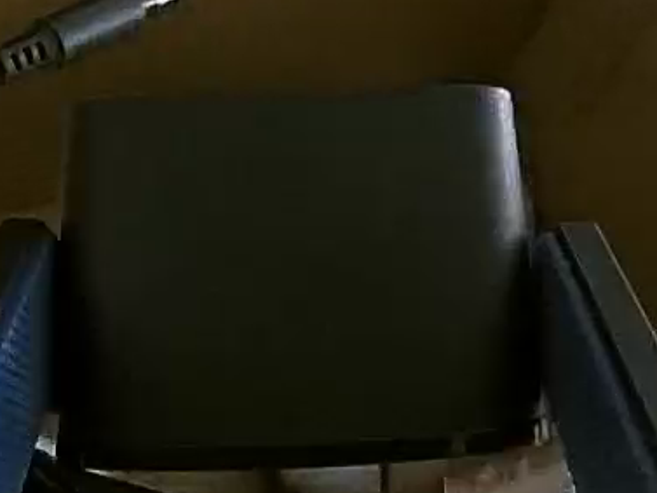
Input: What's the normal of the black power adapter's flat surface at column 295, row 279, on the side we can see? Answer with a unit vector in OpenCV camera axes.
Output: [0.07, -0.10, -0.99]
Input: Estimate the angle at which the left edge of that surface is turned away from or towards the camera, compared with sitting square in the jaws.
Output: towards the camera by 2 degrees
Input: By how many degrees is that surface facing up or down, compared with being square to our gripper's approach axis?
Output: up by 36 degrees
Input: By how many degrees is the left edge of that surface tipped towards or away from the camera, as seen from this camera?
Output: towards the camera by 2 degrees
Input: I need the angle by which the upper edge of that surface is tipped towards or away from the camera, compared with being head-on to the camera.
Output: away from the camera by 4 degrees
